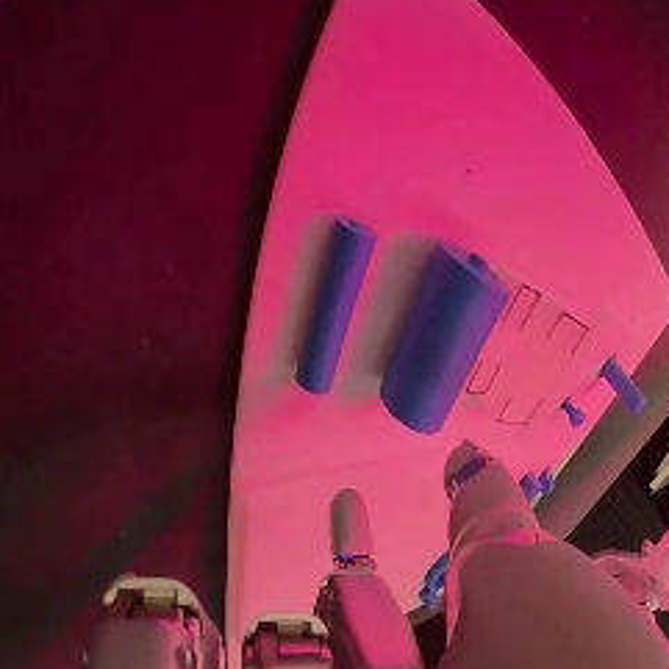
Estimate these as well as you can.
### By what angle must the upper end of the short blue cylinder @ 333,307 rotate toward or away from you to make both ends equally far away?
Turn it 23 degrees away from me.

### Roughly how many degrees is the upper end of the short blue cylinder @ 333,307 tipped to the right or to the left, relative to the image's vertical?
16 degrees to the right.

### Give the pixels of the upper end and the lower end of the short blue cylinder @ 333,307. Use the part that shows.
358,222 and 311,392

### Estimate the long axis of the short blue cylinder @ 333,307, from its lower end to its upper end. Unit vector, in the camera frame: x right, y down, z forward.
x=0.29, y=-0.86, z=-0.42

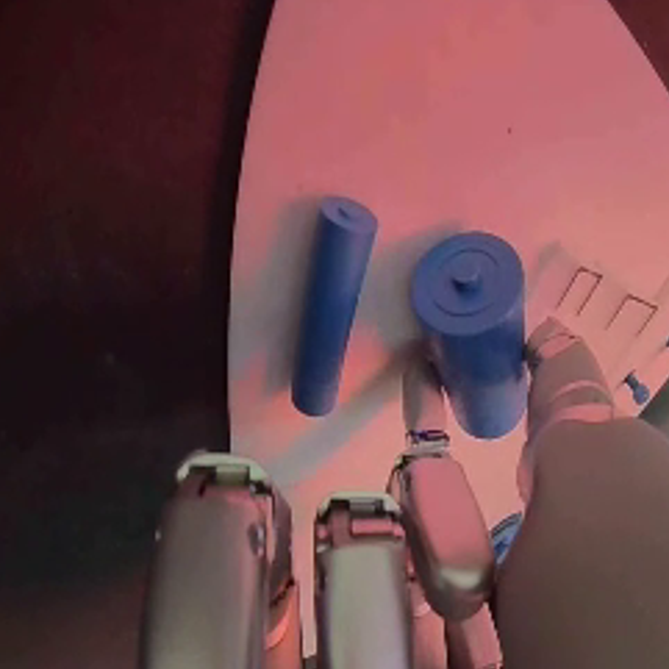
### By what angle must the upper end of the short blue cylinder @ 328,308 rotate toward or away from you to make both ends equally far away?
Turn it 36 degrees away from me.

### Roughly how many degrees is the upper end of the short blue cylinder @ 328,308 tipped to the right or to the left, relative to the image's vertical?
12 degrees to the right.

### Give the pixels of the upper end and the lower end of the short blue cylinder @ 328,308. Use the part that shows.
354,202 and 309,414

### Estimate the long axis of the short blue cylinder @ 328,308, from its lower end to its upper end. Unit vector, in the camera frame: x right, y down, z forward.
x=0.21, y=-0.77, z=-0.60

